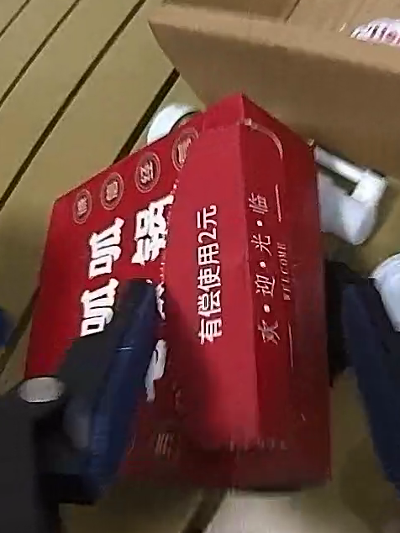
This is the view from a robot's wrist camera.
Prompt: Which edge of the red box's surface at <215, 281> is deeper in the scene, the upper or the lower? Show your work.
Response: Normal (right, down, forward): (-0.75, -0.27, -0.61)
Result: upper

